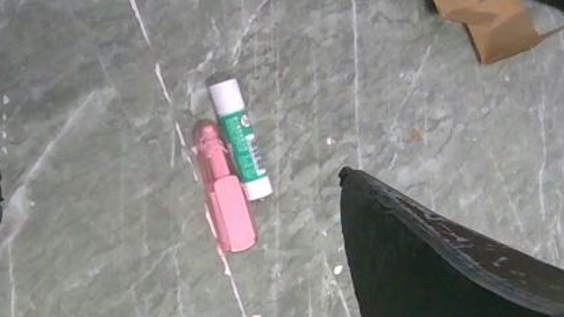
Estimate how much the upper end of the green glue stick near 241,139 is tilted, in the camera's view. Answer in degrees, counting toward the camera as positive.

2

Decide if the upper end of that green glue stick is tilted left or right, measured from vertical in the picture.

left

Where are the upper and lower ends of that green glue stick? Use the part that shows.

222,81 and 261,198

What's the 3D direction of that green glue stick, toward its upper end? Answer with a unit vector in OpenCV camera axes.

(-0.31, -0.95, -0.09)

